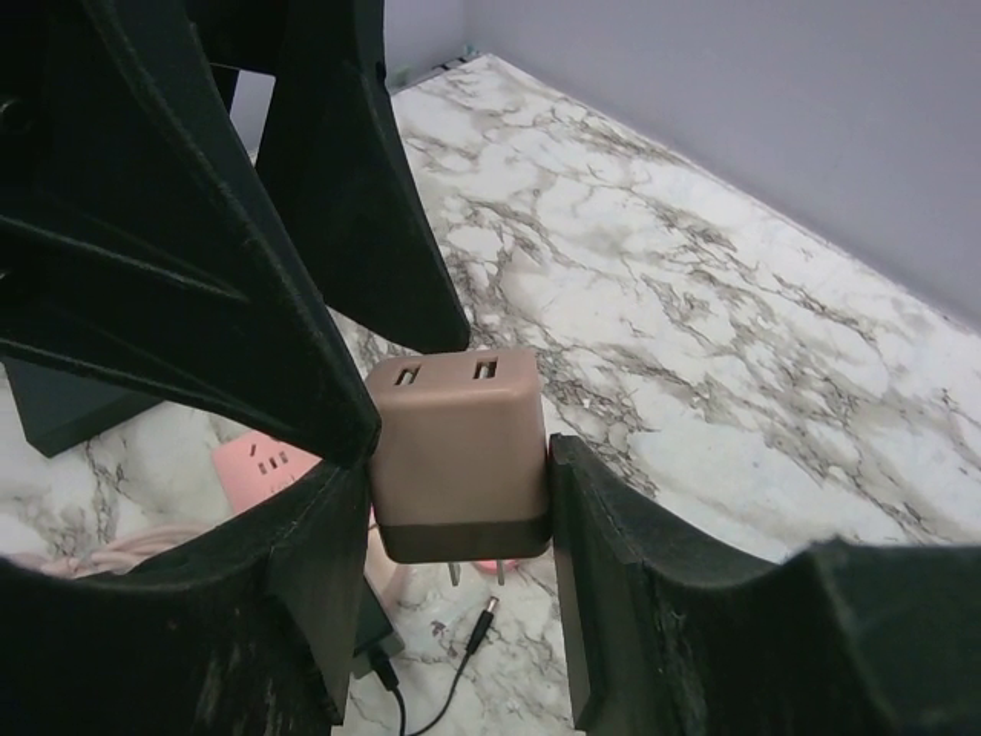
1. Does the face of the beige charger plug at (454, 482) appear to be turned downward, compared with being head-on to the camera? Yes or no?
yes
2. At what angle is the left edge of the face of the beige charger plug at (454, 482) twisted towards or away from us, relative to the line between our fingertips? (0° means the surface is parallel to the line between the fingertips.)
3 degrees away
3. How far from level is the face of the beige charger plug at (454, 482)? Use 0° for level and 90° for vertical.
57 degrees
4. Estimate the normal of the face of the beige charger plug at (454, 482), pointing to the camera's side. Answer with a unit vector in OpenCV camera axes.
x=-0.06, y=0.35, z=-0.94
